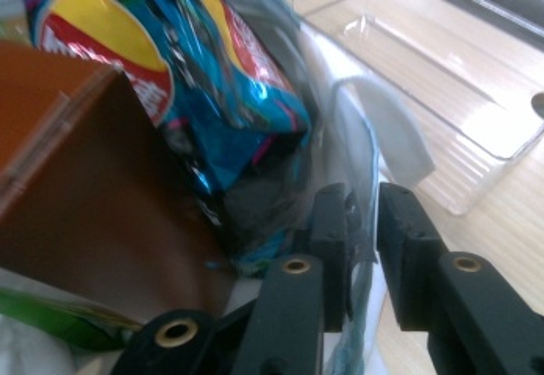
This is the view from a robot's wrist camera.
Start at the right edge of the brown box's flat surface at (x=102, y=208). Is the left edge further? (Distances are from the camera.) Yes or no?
no
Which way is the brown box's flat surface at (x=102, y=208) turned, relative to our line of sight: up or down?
down
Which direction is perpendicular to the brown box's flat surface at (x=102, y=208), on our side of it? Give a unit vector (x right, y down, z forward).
(0.93, 0.28, -0.24)
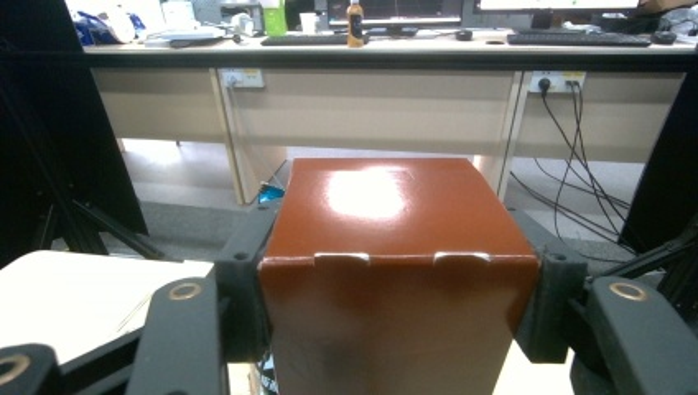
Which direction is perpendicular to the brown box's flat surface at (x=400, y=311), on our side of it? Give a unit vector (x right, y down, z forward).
(0.03, 0.51, -0.86)
